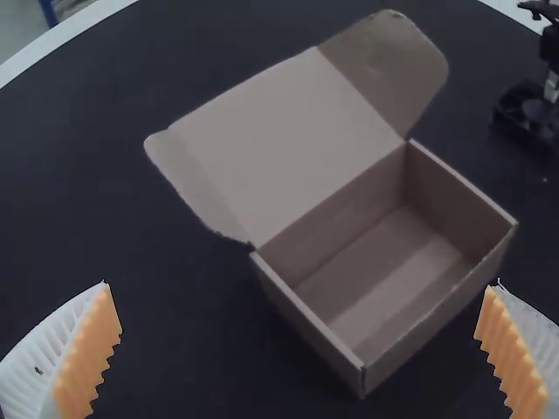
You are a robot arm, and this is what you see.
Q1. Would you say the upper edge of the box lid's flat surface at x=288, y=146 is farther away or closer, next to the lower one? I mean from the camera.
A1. Farther away.

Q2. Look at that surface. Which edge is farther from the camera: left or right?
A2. Right.

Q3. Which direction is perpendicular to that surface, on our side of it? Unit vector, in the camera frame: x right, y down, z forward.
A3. [0.15, -0.32, -0.94]

